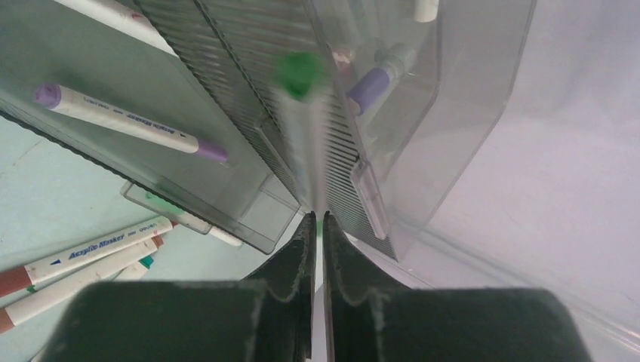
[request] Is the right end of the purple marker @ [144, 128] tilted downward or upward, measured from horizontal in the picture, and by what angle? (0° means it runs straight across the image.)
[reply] 19 degrees down
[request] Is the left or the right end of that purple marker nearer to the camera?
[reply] Left
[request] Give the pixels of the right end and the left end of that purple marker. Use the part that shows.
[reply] [227, 157] and [36, 91]
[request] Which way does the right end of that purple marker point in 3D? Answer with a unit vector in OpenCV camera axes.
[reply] (0.50, 0.20, 0.84)
